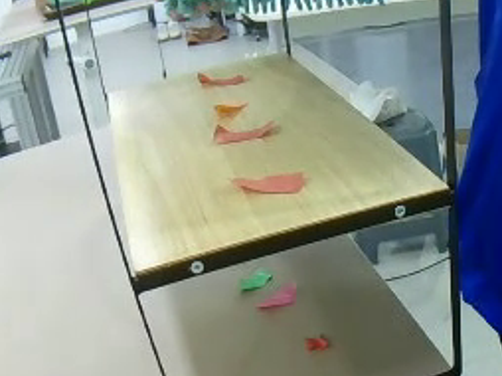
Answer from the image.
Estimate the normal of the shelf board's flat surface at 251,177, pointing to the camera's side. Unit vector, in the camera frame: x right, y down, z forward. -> x=-0.17, y=-0.89, z=-0.42
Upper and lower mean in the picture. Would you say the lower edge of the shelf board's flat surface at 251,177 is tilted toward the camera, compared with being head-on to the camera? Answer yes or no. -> Yes
